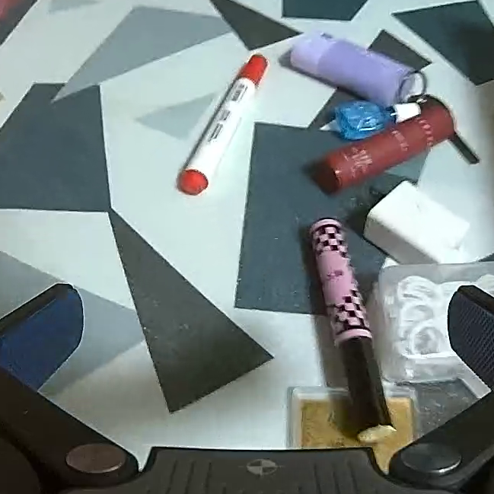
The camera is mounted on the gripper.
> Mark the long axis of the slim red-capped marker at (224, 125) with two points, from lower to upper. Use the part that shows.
(186, 194) and (262, 56)
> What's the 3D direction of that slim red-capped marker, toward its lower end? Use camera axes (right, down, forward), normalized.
[-0.30, 0.74, -0.61]
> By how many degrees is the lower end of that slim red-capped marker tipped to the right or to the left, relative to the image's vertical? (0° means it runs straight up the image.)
to the left by 29 deg
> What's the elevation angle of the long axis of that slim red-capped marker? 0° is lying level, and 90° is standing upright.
1 deg
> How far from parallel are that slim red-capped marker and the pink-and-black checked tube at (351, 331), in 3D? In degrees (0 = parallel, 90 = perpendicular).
23 deg
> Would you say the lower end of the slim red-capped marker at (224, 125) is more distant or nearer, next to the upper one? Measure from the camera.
nearer
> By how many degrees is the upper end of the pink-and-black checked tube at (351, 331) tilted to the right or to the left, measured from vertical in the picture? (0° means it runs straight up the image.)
to the left by 14 deg
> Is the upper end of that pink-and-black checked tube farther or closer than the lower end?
farther
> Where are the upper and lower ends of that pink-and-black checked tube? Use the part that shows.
(322, 219) and (378, 442)
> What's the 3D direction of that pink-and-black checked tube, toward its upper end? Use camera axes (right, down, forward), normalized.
[-0.10, -0.77, 0.63]
